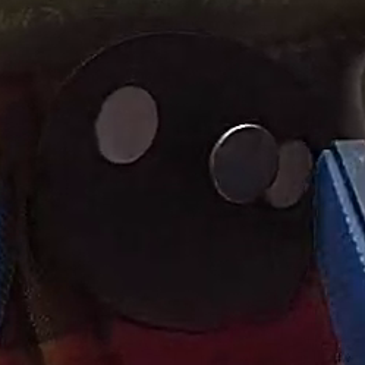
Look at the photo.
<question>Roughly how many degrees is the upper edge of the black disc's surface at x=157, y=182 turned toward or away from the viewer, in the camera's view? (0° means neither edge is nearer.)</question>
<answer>Toward by 3 degrees</answer>
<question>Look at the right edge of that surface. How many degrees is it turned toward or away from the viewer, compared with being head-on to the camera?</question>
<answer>Away by 18 degrees</answer>
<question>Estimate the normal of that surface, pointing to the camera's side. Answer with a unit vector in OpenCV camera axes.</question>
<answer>[0.34, 0.05, -0.94]</answer>
